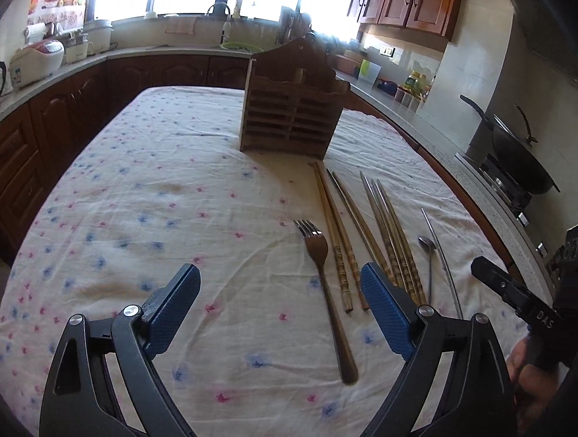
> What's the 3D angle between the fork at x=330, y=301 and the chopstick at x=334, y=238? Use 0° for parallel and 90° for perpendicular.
7 degrees
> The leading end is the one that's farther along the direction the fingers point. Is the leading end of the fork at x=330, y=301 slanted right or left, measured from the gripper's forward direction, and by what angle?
left by 8 degrees
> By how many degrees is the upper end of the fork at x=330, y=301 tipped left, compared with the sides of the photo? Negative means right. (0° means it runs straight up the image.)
14
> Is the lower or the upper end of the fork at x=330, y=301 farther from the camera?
upper
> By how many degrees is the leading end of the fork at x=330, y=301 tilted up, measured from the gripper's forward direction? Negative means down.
30
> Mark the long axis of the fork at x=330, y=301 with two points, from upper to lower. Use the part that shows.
x=307, y=216 and x=350, y=384
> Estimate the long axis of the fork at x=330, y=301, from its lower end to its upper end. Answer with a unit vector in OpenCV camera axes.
(-0.16, -0.75, 0.65)
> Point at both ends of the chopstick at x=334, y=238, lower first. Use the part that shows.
x=349, y=312 and x=314, y=163
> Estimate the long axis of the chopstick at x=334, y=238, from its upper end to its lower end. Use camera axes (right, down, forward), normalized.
(0.05, 0.72, -0.70)
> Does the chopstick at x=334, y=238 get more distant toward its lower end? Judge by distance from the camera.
no
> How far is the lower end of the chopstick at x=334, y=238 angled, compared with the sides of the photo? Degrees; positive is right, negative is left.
13
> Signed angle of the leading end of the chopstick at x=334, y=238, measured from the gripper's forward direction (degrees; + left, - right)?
1
